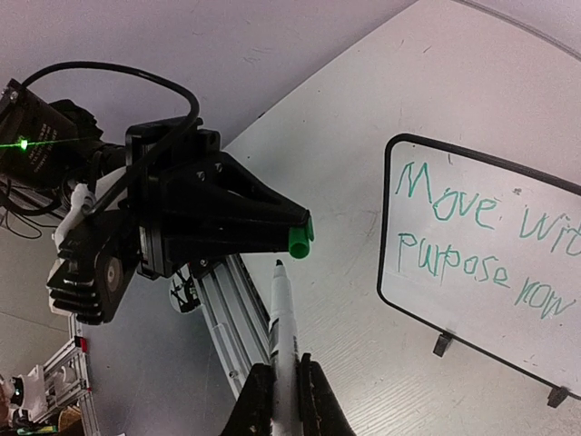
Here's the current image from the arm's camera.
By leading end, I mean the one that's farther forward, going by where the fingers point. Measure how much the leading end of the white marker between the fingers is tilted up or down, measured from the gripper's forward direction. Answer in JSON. {"direction": "up", "degrees": 2}
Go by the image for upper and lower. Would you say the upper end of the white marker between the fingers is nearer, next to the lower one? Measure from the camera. Nope.
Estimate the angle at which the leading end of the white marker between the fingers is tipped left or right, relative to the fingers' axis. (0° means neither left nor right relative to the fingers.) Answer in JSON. {"direction": "left", "degrees": 2}
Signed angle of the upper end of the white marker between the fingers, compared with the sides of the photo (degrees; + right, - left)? -2
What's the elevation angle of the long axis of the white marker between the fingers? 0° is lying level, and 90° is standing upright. 29°.
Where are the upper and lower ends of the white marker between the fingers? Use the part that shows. (280, 260) and (287, 435)
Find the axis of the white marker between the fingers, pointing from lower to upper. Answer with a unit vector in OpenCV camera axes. x=-0.05, y=-0.47, z=0.88
